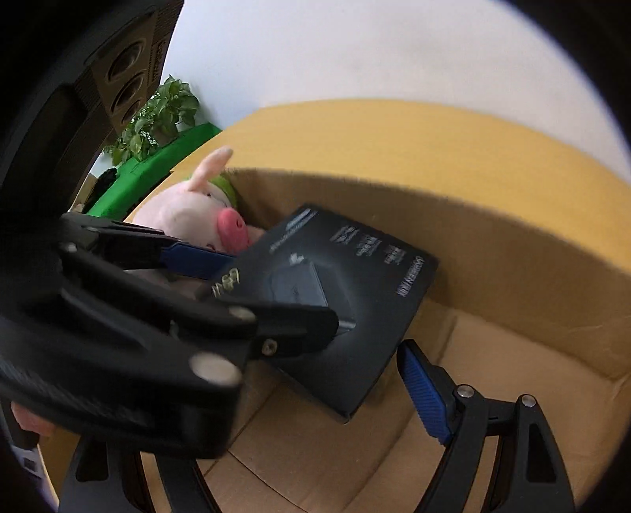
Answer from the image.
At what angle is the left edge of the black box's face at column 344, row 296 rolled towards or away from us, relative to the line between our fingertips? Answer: away by 4°
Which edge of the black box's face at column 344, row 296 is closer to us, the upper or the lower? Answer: lower
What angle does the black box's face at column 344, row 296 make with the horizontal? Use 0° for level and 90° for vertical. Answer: 11°
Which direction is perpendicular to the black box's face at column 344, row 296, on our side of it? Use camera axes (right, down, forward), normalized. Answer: x=-0.07, y=-0.69, z=-0.72
